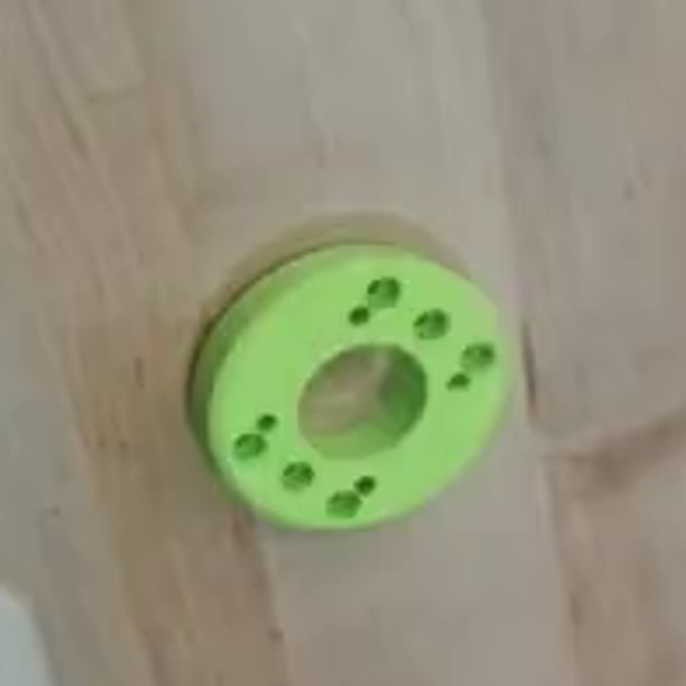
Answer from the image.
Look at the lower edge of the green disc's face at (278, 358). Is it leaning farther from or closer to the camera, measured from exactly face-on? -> farther from the camera
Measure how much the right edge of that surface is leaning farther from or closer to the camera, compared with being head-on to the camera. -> farther from the camera by 26°
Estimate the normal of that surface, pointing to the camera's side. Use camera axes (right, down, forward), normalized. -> x=0.44, y=0.34, z=-0.83
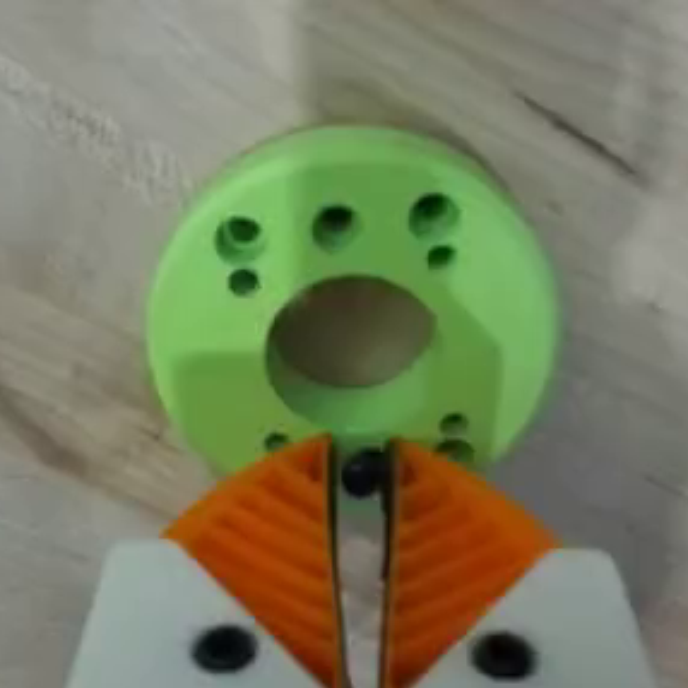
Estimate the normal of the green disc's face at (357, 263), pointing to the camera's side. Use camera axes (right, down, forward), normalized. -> x=0.00, y=0.46, z=-0.89
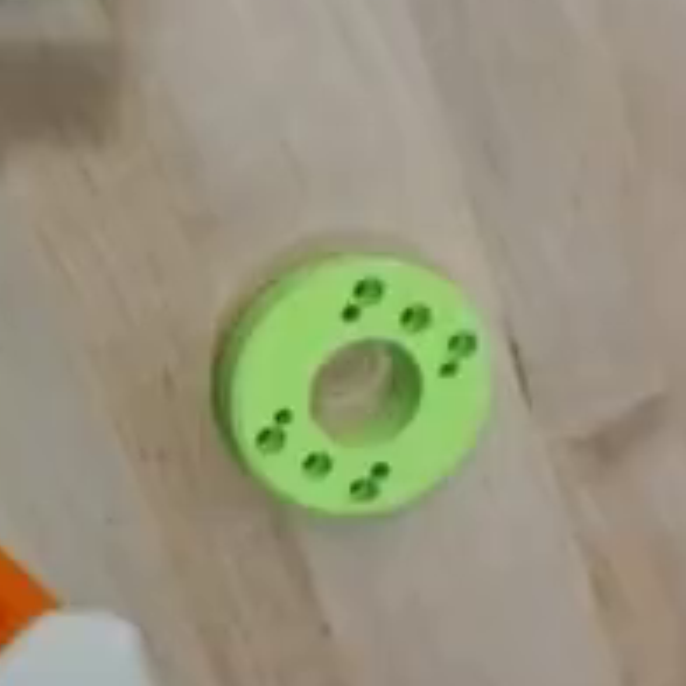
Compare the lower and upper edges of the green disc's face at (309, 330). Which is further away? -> the lower edge
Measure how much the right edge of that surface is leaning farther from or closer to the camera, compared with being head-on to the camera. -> farther from the camera by 23°
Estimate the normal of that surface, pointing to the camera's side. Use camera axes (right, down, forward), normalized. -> x=0.41, y=0.19, z=-0.89
